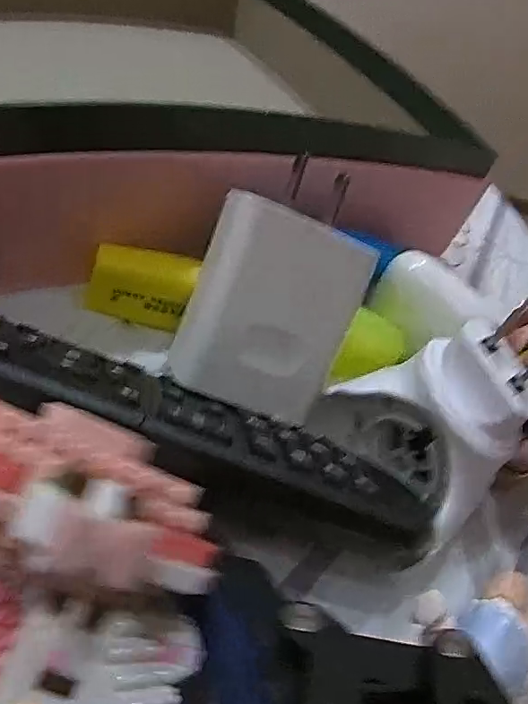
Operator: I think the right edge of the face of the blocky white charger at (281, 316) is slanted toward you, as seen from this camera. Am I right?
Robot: No.
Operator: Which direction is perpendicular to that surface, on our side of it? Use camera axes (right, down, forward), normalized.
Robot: x=0.32, y=0.05, z=-0.95
